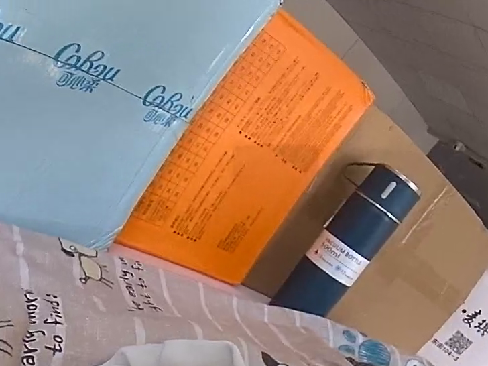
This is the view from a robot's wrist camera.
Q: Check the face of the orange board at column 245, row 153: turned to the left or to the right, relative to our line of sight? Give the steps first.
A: Normal (right, down, forward): x=0.45, y=0.32, z=-0.83
Result: To the right
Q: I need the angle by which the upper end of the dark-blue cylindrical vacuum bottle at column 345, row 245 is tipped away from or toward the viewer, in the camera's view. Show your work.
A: Ends: upper column 403, row 175; lower column 289, row 317
Axis, lower to upper (right, down, forward): x=0.56, y=-0.83, z=-0.08
Result: 4 deg toward the viewer
